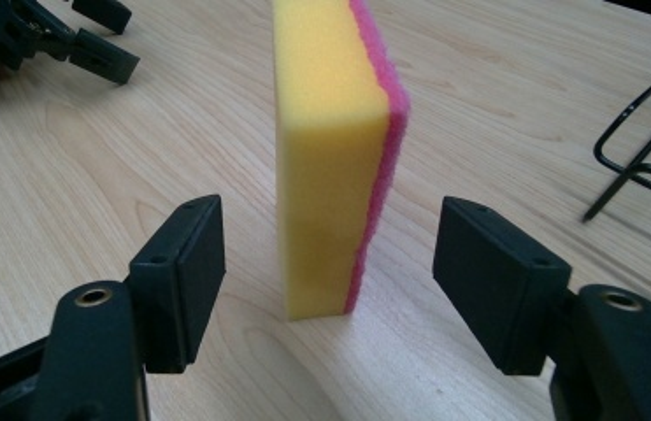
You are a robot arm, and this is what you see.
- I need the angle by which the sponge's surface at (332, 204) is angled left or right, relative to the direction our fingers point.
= 5° right
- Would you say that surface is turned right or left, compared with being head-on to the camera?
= right
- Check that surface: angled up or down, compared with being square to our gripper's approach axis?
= down
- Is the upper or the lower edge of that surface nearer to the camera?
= the upper edge
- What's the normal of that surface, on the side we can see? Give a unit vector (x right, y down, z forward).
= [0.12, 0.77, -0.62]
